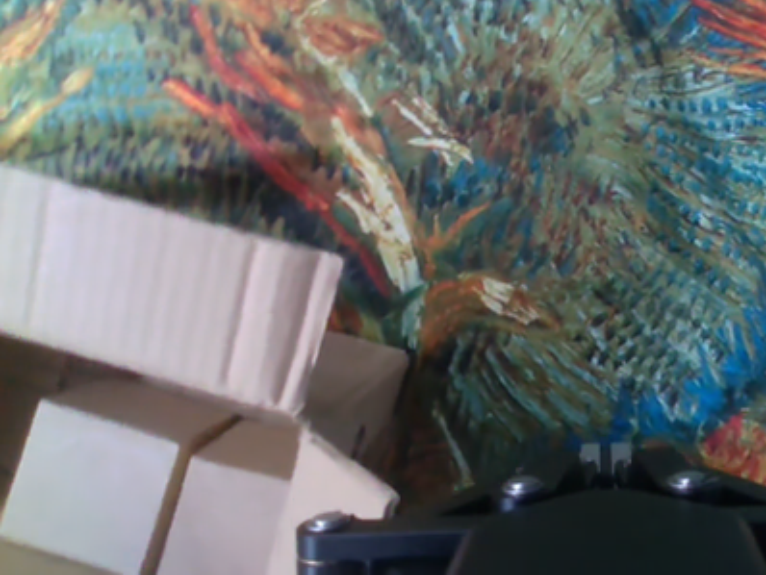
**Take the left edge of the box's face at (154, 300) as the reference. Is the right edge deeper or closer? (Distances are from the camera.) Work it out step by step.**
Normal (right, down, forward): (-0.28, 0.27, -0.92)
Result: closer

